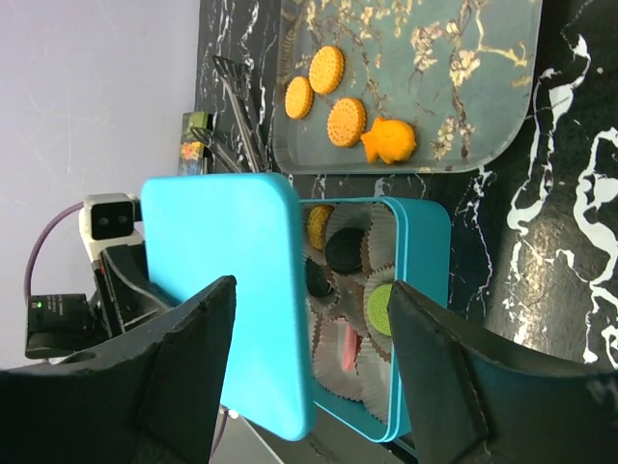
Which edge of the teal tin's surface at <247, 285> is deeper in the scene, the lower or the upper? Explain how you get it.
Normal (right, down, forward): (-0.65, 0.17, -0.74)
Result: Lower.

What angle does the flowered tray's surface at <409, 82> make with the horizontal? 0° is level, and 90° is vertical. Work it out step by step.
Normal (right, down, forward): (-0.81, 0.01, -0.59)
Up: (-0.80, 0.01, -0.60)
Result: 1°.

